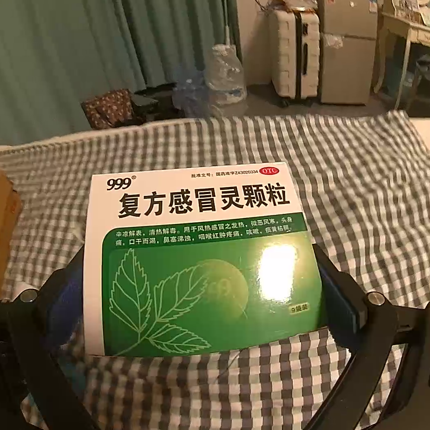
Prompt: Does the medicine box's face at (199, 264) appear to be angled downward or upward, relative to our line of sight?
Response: Up

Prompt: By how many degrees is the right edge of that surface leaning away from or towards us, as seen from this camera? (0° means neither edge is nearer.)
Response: 2 degrees away

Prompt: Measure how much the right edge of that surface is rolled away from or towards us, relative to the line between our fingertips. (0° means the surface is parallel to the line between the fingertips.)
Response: 2 degrees away

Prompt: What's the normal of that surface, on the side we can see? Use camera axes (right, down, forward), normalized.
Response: x=0.09, y=-0.39, z=-0.92

